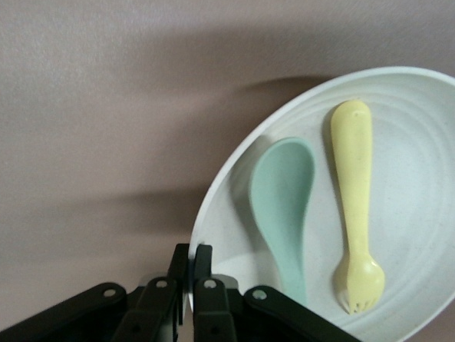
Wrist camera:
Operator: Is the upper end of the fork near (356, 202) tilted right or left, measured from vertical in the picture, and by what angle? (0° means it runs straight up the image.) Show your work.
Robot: Ends: upper (347, 100); lower (365, 315)
Result: 5° left
